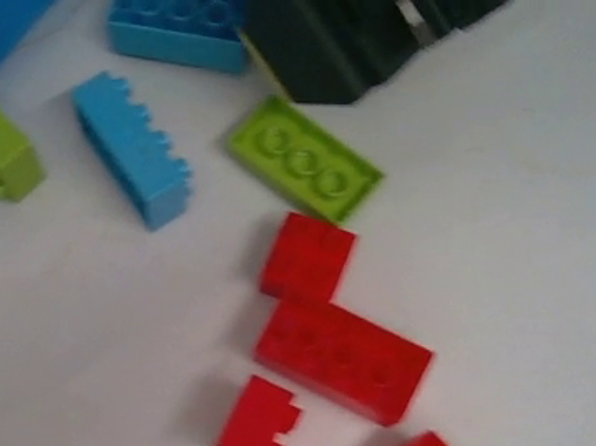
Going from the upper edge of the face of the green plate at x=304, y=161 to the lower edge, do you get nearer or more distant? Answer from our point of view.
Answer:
nearer
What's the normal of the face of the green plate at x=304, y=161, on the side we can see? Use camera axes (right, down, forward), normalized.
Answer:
(0.20, -0.46, -0.87)
